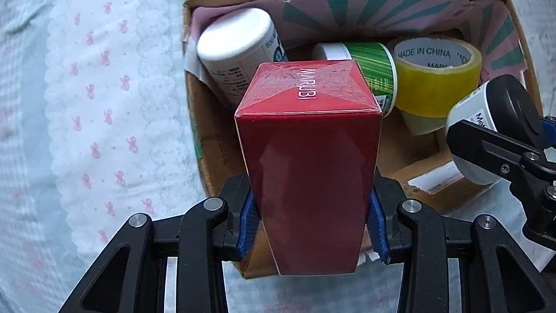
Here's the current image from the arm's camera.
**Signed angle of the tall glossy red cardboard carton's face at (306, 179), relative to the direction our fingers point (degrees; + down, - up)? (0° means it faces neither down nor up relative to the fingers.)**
7

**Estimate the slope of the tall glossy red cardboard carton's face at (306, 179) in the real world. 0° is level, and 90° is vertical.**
34 degrees.

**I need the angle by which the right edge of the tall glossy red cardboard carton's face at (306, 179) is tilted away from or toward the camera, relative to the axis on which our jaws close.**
Toward by 1 degree.

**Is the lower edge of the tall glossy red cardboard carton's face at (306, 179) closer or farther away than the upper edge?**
Farther away.

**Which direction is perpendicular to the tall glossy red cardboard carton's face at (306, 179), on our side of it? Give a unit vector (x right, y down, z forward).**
x=-0.12, y=0.59, z=-0.80

